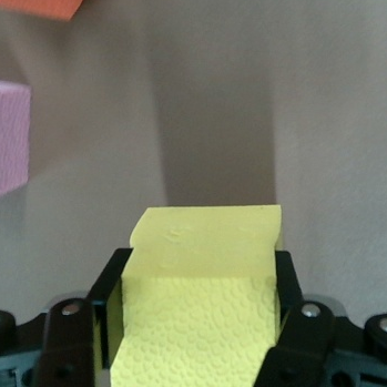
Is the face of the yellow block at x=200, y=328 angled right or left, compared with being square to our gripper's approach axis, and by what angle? 3° left.
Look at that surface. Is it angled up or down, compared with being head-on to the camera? Down.
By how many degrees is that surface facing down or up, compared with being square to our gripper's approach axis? 3° down.
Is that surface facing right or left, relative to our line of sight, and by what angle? 8° left.
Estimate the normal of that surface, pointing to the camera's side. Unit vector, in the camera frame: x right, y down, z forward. [-0.13, 0.30, -0.95]
